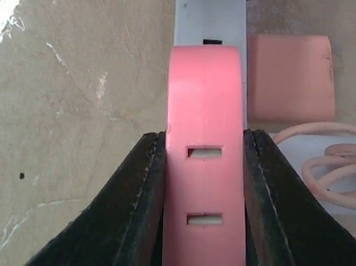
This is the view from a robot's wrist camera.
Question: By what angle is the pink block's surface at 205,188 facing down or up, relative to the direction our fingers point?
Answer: 39 degrees up.

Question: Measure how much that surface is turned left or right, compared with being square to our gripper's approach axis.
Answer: 2 degrees right.

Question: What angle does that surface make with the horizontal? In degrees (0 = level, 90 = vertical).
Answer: 15 degrees.

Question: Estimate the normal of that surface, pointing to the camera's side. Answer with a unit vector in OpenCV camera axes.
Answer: x=-0.04, y=0.05, z=-1.00

